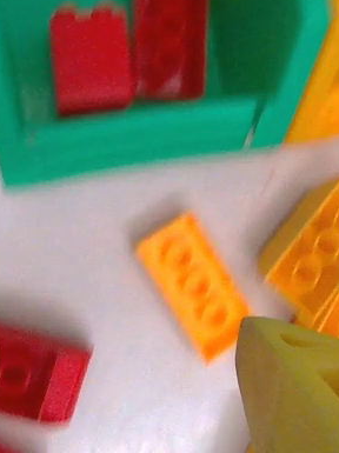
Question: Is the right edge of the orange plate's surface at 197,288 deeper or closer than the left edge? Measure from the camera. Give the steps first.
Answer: Normal (right, down, forward): x=0.23, y=0.07, z=-0.97
Result: deeper

